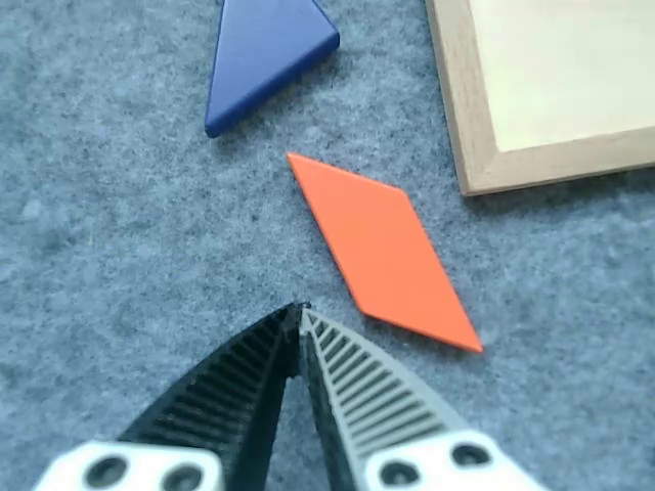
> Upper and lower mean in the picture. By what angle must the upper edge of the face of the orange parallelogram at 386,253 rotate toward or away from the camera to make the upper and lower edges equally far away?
turn it toward the camera by 2°
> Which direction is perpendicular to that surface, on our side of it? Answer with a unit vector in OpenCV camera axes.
(-0.03, -0.05, -1.00)
